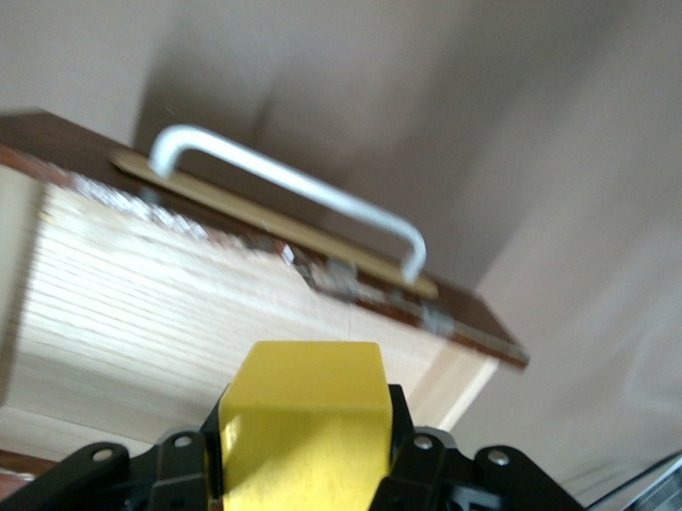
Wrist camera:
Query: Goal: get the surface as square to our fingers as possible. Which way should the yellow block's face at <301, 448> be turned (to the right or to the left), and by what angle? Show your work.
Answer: Normal (right, down, forward): (0.01, 0.12, -0.99)
Fingers: (0.00, -0.11, 0.99)
Result: 0°
